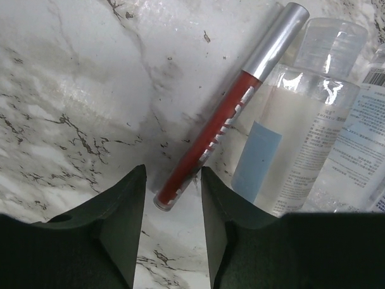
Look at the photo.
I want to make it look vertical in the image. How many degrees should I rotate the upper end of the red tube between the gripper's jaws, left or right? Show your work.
Ends: upper (252, 75); lower (159, 208)
Result: turn it left by 35°
